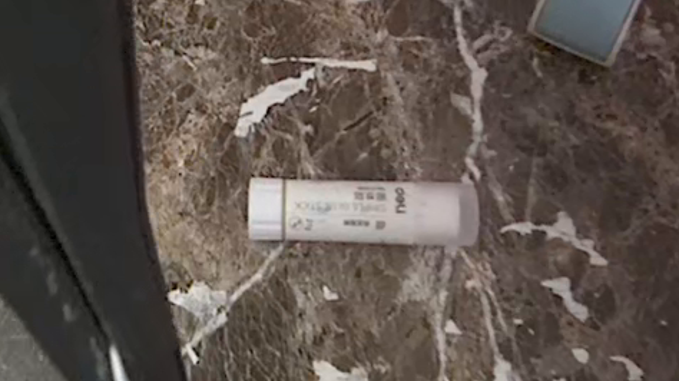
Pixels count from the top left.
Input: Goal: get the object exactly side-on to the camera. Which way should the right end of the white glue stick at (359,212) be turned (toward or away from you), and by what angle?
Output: Turn it toward me by 4 degrees.
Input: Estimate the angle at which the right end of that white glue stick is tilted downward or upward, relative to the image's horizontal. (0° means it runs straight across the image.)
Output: Downward by 2 degrees.
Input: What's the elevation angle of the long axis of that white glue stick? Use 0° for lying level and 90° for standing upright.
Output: 0 degrees.
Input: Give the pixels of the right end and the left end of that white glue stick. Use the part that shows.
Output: (477,216) and (247,209)
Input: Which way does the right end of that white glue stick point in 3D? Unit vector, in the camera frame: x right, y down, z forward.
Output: (1.00, 0.02, 0.05)
